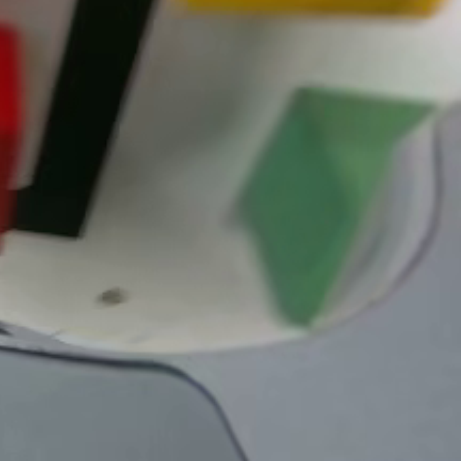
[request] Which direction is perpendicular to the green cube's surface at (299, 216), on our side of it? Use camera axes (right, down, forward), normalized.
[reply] [-0.94, -0.02, -0.33]
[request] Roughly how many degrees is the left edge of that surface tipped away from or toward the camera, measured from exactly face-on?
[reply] 67° away
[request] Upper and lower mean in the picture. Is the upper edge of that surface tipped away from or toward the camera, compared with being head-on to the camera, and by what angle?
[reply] 3° away
